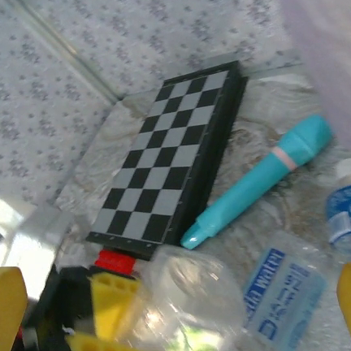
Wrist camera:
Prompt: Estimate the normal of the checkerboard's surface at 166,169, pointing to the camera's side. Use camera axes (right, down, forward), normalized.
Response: x=-0.57, y=-0.52, z=-0.64

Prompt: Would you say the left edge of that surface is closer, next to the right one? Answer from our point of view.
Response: no

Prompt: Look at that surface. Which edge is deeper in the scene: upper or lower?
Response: the upper edge

